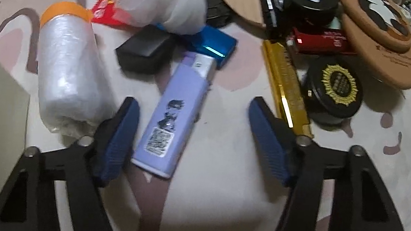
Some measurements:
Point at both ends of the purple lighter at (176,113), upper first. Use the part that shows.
(202,53) and (150,172)
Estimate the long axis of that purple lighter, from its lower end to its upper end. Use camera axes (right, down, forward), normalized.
x=0.32, y=-0.89, z=0.32
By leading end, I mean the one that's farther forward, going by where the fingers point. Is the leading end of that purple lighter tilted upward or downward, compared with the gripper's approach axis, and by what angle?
37 degrees up
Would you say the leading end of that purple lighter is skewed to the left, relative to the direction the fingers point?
no
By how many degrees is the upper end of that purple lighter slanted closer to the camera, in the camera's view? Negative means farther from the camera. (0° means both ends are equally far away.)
-18
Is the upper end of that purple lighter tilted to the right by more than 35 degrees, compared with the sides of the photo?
no
